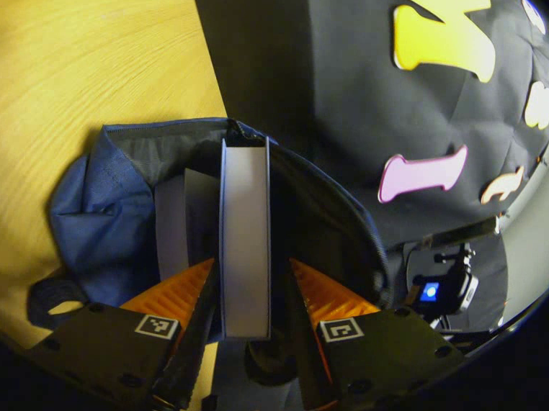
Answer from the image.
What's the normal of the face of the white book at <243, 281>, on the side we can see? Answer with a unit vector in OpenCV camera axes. x=0.09, y=-0.17, z=-0.98
